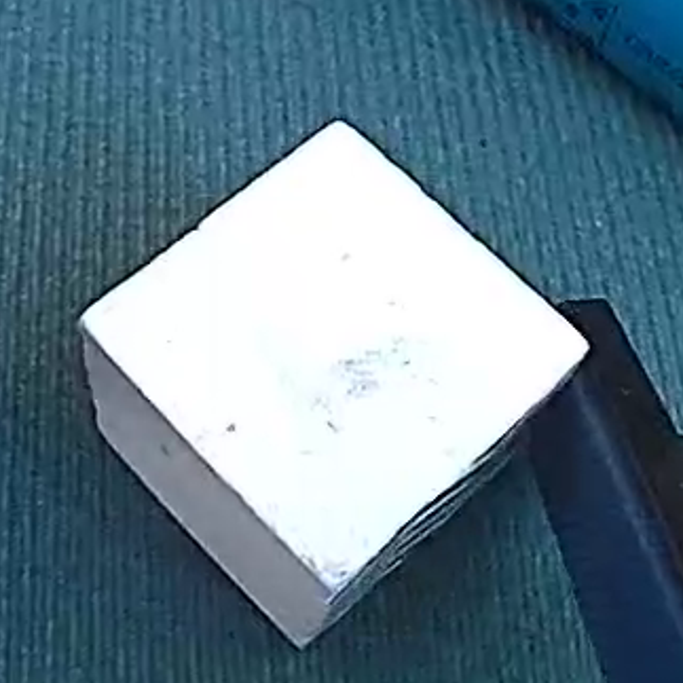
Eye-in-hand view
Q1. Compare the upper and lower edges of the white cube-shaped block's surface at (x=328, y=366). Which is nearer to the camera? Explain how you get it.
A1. Normal (right, down, forward): [0.12, -0.39, -0.91]
Result: lower

